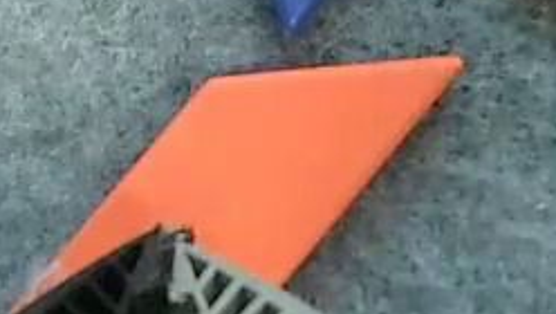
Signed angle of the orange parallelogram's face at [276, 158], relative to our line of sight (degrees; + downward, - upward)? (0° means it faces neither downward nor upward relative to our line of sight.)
-7
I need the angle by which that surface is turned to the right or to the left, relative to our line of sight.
3 deg left.
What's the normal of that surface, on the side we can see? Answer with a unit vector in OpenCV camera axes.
x=-0.04, y=-0.12, z=-0.99
